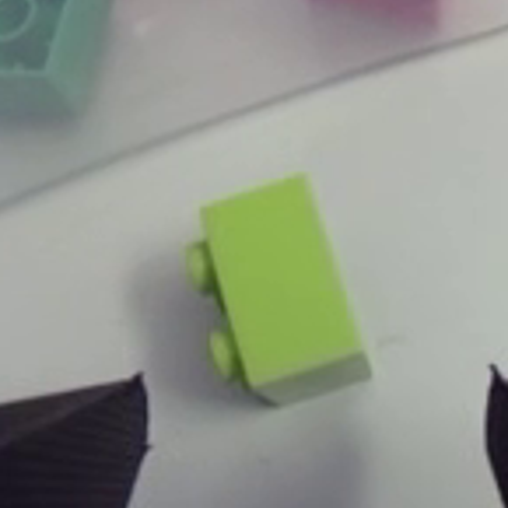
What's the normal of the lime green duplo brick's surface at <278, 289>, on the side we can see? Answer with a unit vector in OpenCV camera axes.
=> x=-0.15, y=-0.27, z=-0.95
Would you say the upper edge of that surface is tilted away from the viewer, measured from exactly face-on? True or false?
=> true
